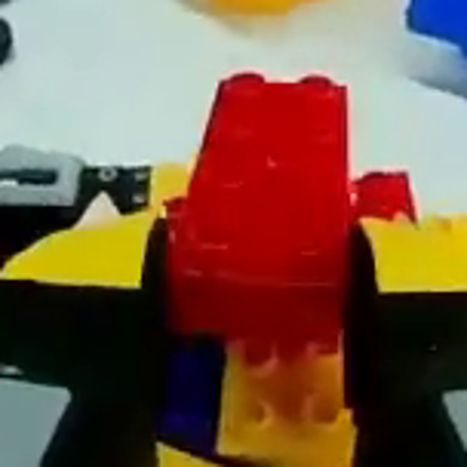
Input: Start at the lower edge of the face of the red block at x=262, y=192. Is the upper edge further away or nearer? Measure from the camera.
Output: Further away
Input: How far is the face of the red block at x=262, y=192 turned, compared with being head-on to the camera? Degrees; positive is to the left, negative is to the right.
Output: -2
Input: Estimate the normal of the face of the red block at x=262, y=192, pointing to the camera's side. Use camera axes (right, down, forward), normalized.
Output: x=0.00, y=-0.65, z=-0.76
